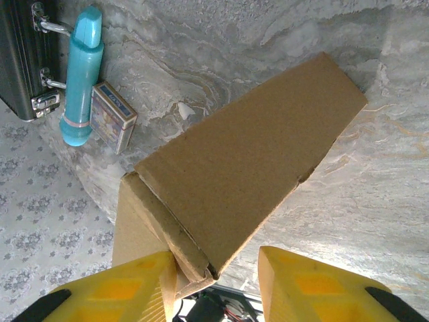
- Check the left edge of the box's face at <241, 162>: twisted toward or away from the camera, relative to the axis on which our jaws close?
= Toward.
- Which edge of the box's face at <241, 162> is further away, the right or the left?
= The right edge.
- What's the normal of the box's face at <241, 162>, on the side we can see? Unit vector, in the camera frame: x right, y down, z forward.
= [0.41, -0.38, -0.83]
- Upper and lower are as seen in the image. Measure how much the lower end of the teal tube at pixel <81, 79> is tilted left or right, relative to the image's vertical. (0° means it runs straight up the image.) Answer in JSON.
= {"direction": "left", "degrees": 7}
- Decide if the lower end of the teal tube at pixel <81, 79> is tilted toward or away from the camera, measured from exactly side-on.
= Away.
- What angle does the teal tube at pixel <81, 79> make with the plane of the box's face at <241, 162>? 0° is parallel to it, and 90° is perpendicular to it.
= 83°.
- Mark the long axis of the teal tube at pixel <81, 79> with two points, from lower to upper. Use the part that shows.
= <72, 145> and <90, 5>
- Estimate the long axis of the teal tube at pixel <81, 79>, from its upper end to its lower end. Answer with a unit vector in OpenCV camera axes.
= [-0.47, 0.46, 0.75]
